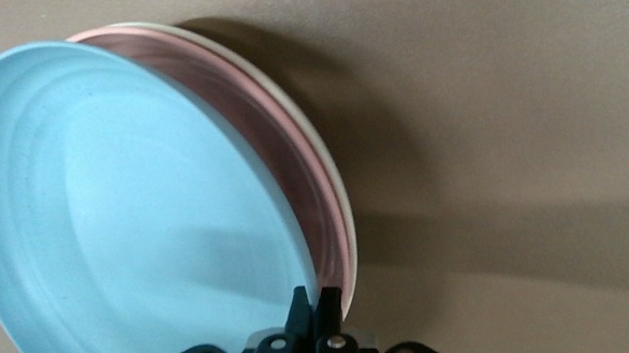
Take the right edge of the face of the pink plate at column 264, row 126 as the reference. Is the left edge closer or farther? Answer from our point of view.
farther
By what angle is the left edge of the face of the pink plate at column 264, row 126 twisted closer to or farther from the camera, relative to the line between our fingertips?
farther by 20°
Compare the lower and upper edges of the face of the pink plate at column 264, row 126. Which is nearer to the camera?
upper
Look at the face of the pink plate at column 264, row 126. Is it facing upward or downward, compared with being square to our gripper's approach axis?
down
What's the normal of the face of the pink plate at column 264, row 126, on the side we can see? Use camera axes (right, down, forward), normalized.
x=-0.39, y=0.36, z=-0.85
